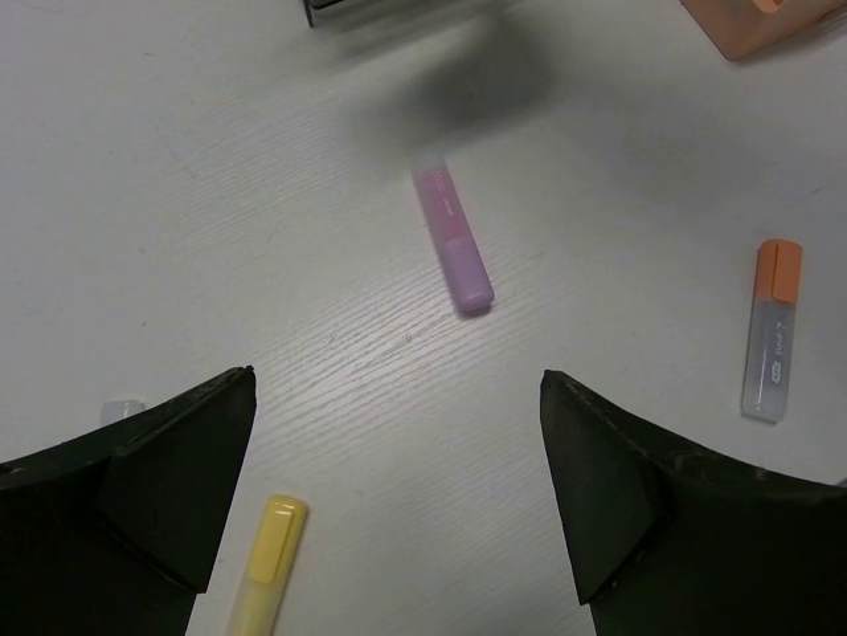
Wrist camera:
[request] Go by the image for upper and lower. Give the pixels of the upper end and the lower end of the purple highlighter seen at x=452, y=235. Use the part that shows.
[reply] x=424, y=155 and x=478, y=312
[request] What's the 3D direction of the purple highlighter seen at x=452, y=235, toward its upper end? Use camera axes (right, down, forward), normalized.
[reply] [-0.28, -0.91, 0.31]
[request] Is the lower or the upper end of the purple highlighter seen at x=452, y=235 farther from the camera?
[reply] Upper.
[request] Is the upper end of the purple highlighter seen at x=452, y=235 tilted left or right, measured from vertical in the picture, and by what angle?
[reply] Left by 19 degrees.
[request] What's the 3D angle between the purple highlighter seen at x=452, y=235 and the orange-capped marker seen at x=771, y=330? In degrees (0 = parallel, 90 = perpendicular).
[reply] 30 degrees.
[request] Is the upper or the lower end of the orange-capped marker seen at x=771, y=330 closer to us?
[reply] Lower.
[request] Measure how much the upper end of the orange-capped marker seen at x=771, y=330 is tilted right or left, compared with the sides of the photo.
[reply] Right by 5 degrees.
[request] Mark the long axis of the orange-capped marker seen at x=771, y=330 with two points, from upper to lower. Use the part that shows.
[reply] x=779, y=240 and x=763, y=420
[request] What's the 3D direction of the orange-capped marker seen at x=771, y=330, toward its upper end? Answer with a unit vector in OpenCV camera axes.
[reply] [0.22, -0.95, 0.21]
